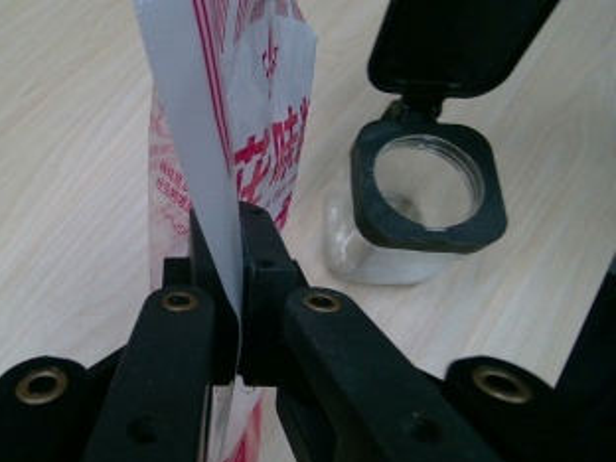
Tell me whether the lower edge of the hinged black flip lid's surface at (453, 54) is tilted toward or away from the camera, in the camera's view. away
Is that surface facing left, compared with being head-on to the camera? no
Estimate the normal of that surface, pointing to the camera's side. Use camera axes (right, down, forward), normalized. (0.07, 0.79, -0.61)
